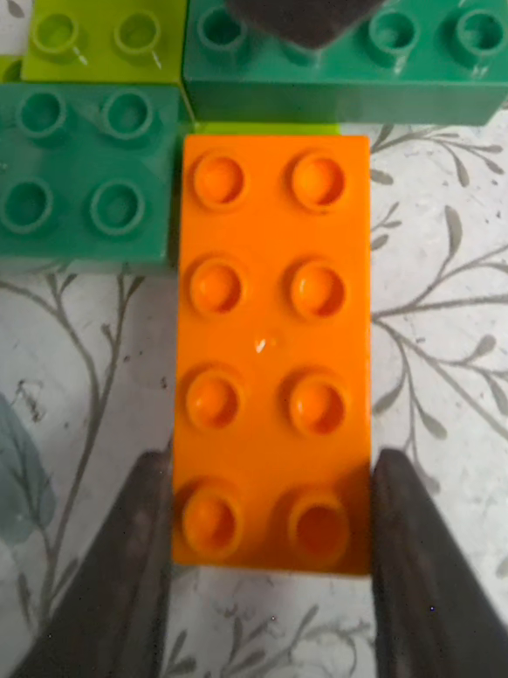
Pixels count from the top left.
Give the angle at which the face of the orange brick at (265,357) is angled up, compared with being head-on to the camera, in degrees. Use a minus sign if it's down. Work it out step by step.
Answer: Normal (right, down, forward): [-0.11, 0.09, -0.99]
Result: -7
